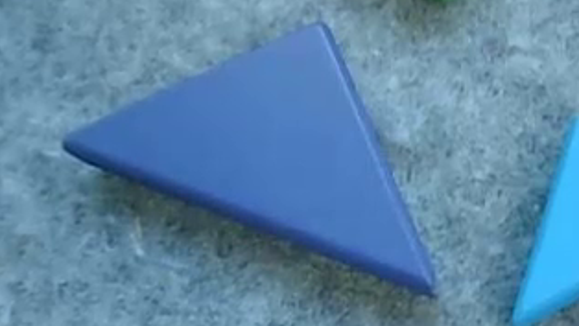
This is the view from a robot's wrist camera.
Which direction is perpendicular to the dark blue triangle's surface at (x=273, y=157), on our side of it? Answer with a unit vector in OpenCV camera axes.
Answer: (-0.29, -0.36, -0.89)
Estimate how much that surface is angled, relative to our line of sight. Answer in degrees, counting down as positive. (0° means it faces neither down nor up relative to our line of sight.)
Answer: -22
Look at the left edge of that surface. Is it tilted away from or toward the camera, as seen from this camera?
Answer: away from the camera
